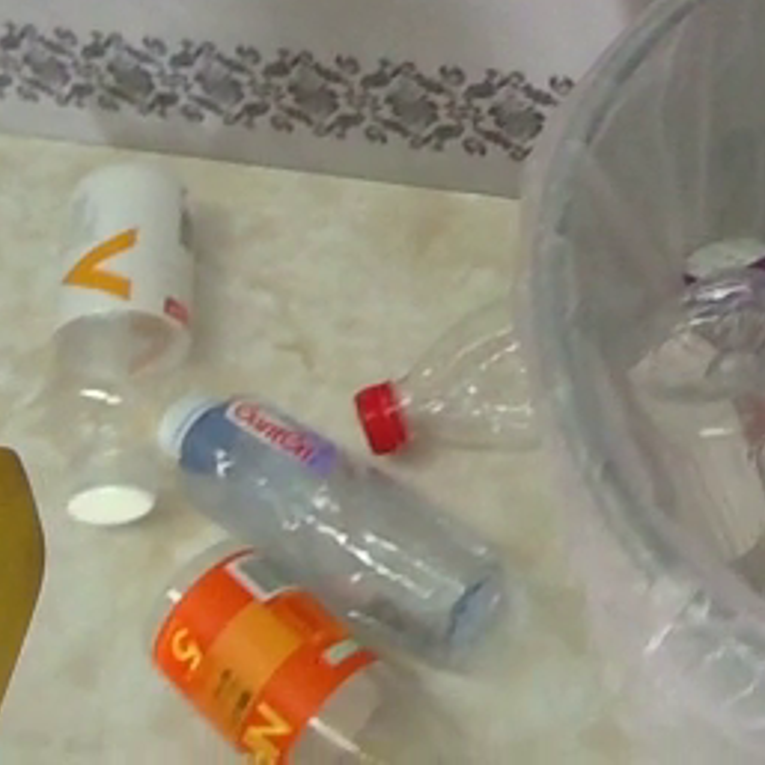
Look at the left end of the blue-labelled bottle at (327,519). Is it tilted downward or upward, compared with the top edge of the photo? up
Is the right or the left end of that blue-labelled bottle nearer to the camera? right
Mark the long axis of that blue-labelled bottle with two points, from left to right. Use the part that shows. (170,407) and (486,632)
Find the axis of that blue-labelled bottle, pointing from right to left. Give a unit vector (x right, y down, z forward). [-0.76, -0.48, 0.45]
